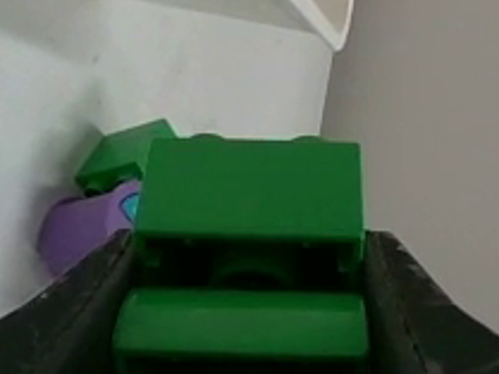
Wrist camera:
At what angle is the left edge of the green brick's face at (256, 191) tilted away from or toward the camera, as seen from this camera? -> away from the camera by 5 deg
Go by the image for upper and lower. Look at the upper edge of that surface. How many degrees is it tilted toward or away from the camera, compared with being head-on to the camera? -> away from the camera by 43 deg
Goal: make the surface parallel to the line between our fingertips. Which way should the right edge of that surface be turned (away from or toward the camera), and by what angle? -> turn it away from the camera by 1 deg
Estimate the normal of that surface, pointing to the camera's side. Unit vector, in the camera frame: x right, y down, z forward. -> [-0.06, -0.68, -0.73]
